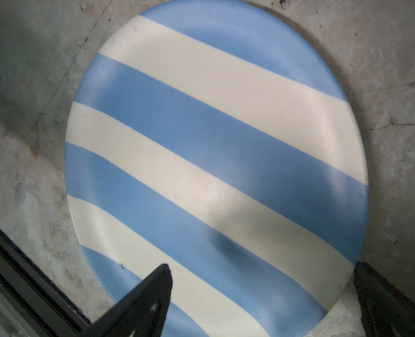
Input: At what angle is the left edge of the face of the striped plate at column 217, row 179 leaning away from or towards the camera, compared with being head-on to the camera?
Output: away from the camera by 28°
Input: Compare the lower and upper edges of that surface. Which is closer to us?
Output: the upper edge
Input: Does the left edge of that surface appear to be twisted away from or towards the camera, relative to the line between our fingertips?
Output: away from the camera
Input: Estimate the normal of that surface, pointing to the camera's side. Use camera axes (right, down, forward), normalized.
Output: x=-0.51, y=0.10, z=-0.85
